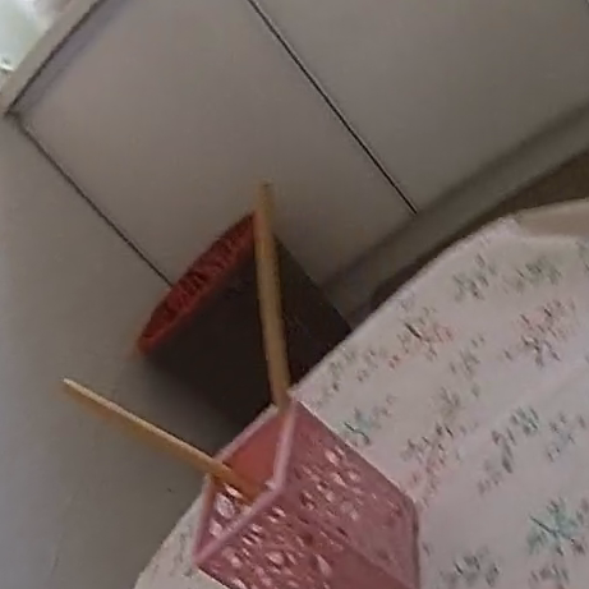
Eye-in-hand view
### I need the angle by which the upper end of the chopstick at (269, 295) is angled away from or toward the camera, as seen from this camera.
Away by 2°

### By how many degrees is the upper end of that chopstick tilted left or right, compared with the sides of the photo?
Left by 5°

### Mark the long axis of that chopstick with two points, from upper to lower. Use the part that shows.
(262, 182) and (283, 408)

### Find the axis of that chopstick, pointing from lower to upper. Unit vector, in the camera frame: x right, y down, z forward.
[-0.15, -0.99, 0.03]

